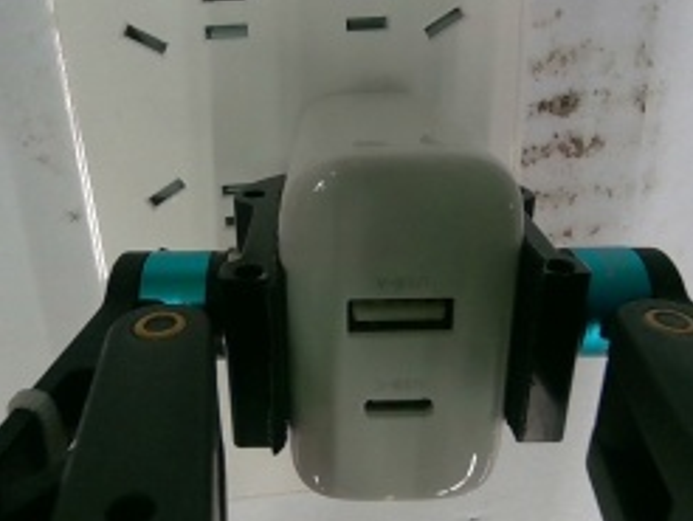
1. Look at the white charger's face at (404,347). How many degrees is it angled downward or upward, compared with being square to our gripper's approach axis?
Up by 1°.
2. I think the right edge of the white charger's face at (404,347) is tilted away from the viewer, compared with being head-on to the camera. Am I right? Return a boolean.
True
